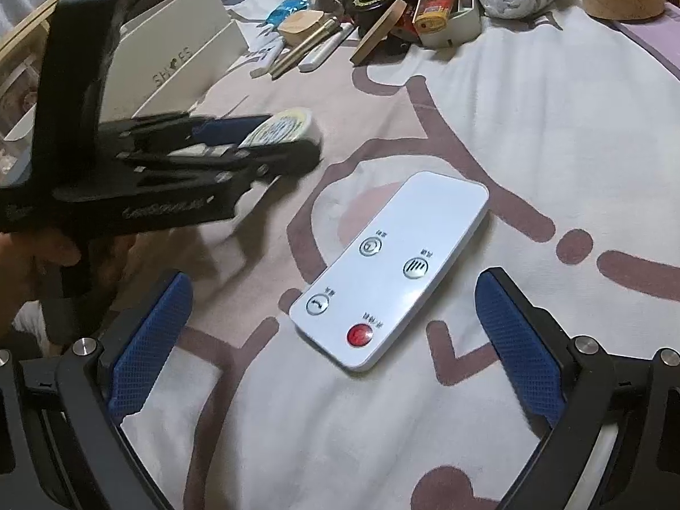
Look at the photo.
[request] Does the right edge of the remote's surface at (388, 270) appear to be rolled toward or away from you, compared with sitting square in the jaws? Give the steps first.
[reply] Normal (right, down, forward): (-0.37, -0.54, -0.76)
Line between the fingertips: (1.00, 0.00, 0.02)
Result: toward
